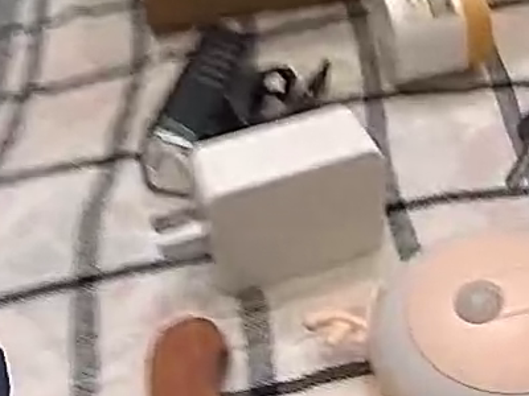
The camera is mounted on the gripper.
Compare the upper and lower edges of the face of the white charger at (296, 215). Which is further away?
lower
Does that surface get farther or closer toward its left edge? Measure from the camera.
closer
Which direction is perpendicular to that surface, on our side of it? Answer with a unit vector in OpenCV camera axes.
[0.28, 0.62, -0.73]
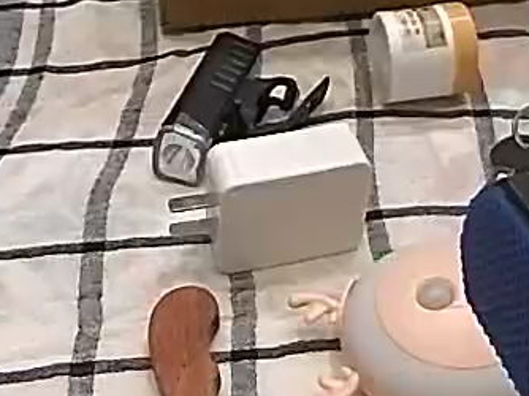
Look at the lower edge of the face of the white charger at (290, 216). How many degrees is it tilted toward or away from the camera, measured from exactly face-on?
away by 44°
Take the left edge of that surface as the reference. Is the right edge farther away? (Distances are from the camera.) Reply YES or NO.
YES
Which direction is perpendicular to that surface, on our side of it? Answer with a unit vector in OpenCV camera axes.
[0.26, 0.65, -0.71]
